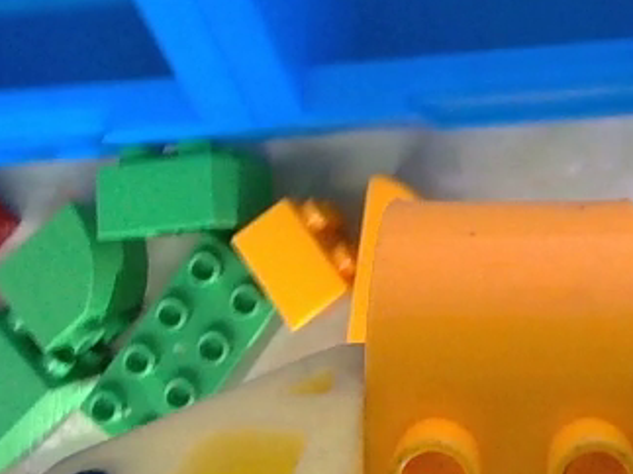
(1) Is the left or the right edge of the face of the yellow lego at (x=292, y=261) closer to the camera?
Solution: the right edge
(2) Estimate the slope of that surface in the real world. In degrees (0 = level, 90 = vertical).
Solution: 1°
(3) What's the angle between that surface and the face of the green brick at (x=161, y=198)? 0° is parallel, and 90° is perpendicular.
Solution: 2°
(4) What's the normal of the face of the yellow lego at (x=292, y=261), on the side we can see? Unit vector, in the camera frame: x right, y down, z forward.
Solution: (-0.27, 0.01, -0.96)
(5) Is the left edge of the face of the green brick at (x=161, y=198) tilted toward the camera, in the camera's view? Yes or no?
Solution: no
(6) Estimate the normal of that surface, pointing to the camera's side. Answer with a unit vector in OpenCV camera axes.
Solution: (-0.27, 0.04, -0.96)
